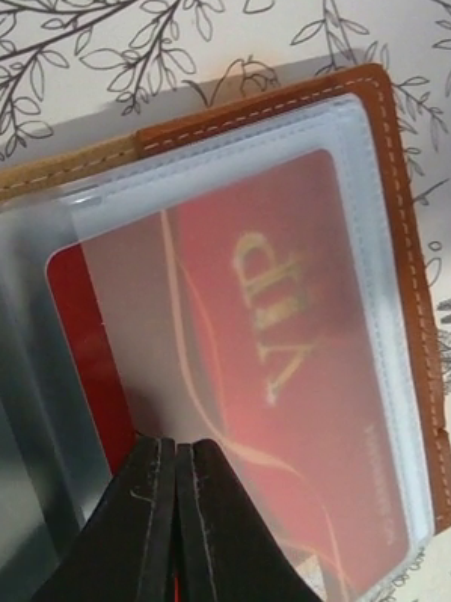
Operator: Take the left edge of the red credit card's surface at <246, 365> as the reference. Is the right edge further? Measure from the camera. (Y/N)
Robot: Y
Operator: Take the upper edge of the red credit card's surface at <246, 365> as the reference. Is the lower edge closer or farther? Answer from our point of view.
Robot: Farther
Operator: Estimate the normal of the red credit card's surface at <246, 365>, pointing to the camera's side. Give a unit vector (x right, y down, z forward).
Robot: (0.57, 0.16, -0.81)
